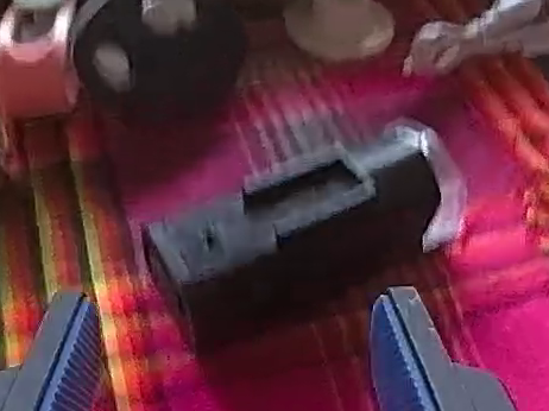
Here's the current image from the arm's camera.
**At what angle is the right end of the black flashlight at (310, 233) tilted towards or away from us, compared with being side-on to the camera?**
away from us by 22 degrees

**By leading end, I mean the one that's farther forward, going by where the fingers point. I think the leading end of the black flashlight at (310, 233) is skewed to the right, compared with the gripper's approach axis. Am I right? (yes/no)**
yes

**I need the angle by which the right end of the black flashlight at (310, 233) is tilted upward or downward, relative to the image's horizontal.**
upward by 25 degrees

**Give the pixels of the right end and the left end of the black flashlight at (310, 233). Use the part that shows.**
(453, 164) and (164, 298)

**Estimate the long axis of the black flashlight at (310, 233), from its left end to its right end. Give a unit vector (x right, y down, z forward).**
[0.86, -0.38, 0.34]

